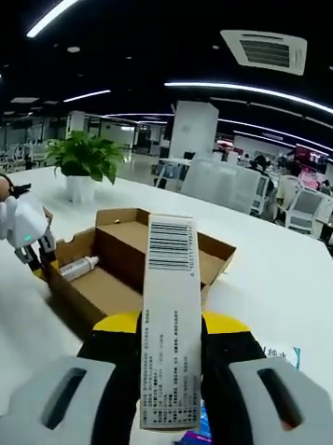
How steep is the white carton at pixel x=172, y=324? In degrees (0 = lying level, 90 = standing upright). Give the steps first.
Ends: lower x=172, y=430; upper x=170, y=213
Axis, upper to lower (right, down, forward): x=0.01, y=0.85, z=-0.52
Up: x=0.14, y=-0.91, z=-0.39
Result: 35°
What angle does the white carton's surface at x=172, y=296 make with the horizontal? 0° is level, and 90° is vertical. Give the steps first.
Normal (right, down, forward): x=0.15, y=-0.49, z=-0.86
Up: x=0.14, y=-0.91, z=-0.39
Result: 37°
